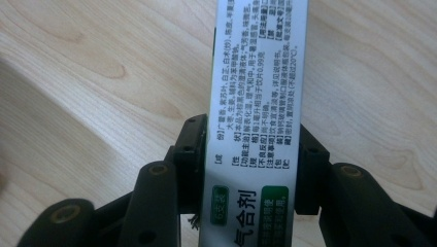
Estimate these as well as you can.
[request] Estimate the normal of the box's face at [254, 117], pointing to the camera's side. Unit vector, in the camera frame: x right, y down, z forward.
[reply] (-0.03, 0.03, -1.00)
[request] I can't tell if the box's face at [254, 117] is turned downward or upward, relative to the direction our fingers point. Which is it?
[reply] Up.
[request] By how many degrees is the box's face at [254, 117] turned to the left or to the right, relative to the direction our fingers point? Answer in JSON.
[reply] {"direction": "left", "degrees": 2}
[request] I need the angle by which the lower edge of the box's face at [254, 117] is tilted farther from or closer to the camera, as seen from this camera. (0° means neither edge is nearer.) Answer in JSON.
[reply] {"direction": "none", "degrees": 0}
